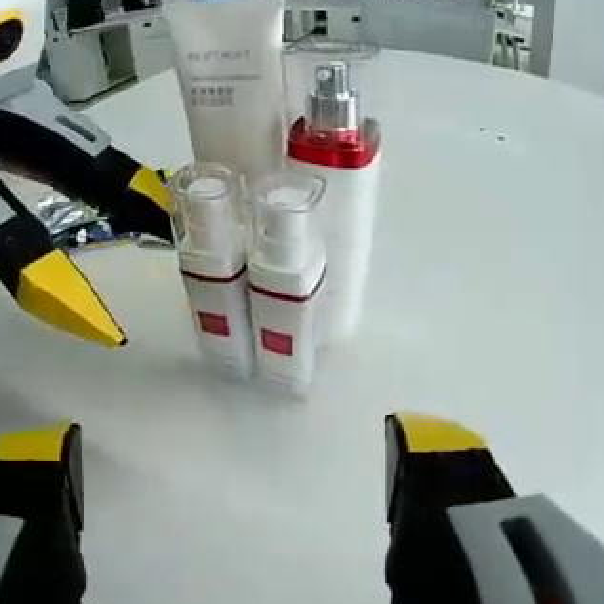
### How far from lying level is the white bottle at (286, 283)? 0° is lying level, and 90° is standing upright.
82 deg

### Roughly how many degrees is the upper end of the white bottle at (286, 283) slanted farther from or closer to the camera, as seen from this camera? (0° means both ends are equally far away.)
40 deg closer

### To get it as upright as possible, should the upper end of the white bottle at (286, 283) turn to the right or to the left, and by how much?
turn it 1 deg left

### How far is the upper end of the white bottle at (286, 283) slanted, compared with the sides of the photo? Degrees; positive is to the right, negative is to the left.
0

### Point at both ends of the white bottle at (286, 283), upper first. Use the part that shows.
(285, 174) and (285, 393)

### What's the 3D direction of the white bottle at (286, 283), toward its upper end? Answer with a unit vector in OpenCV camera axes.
(0.02, -0.78, -0.63)

